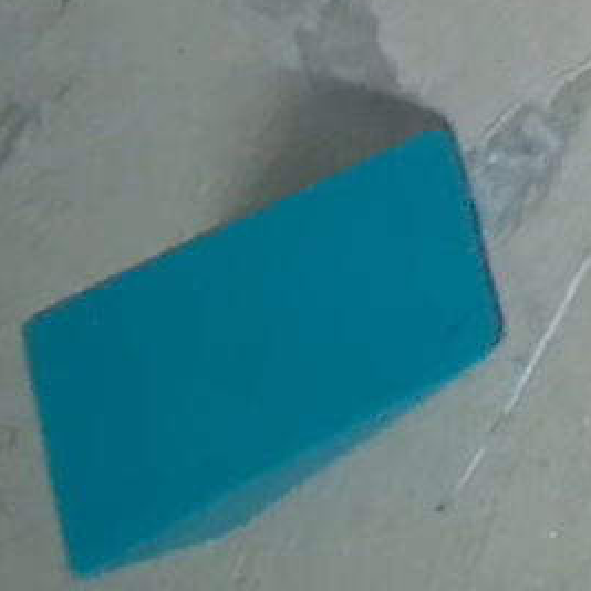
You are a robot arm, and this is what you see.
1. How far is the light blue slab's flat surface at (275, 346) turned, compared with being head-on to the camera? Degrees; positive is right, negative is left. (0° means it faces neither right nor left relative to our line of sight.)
-17
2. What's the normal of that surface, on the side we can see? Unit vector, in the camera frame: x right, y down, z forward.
[-0.29, -0.04, -0.96]
